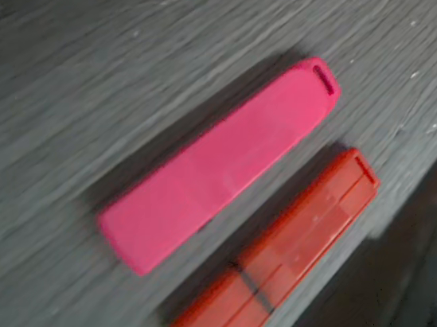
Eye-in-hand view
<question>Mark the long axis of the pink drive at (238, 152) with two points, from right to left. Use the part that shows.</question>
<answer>(332, 75) and (116, 252)</answer>
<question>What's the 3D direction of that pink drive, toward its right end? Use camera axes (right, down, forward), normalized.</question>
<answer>(0.78, -0.61, 0.13)</answer>
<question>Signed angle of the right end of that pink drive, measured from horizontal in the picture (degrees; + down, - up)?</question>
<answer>-39</answer>
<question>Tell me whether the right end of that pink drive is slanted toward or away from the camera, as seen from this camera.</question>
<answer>Away</answer>
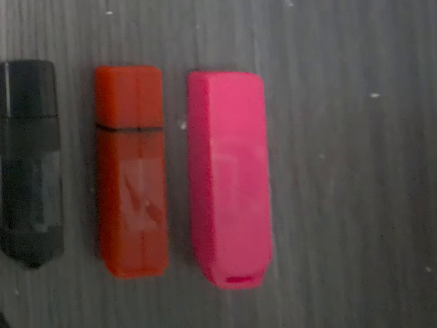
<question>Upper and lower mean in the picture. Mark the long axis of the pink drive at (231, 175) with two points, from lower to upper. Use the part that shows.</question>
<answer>(233, 294) and (229, 71)</answer>
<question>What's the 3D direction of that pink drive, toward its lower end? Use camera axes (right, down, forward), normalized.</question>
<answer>(-0.10, 0.98, 0.19)</answer>
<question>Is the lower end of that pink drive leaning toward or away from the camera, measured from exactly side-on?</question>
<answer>Away</answer>
